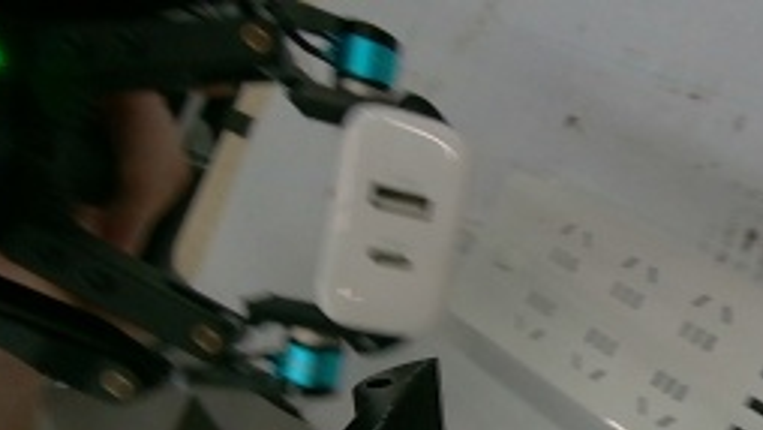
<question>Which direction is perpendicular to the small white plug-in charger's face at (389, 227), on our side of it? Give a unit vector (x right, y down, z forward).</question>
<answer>[0.14, -0.01, -0.99]</answer>
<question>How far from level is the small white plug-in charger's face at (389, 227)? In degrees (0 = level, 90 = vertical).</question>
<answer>60 degrees</answer>
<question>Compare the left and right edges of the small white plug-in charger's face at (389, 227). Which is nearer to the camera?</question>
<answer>Left</answer>
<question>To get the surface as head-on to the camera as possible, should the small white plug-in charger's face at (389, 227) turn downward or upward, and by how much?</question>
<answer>0 degrees</answer>
